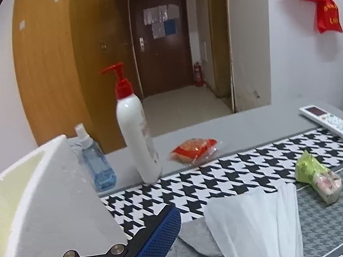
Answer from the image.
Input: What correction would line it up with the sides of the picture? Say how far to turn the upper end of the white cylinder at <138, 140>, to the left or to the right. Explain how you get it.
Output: Ends: upper <125, 97>; lower <155, 182>
Result: Turn it right by 20 degrees.
